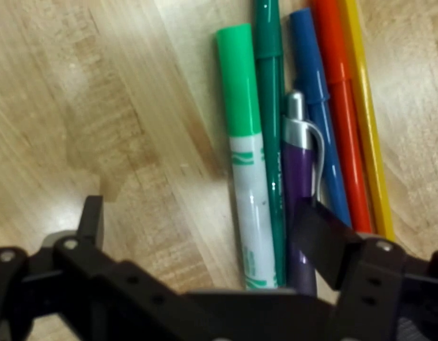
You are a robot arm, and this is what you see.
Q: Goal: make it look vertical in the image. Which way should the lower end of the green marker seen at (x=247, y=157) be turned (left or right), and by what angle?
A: Turn it left by 7 degrees.
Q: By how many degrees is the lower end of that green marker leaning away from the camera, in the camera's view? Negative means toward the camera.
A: 18
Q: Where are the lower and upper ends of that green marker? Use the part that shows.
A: (x=263, y=288) and (x=232, y=26)
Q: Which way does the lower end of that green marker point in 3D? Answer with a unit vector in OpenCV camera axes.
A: [0.13, 0.95, 0.30]
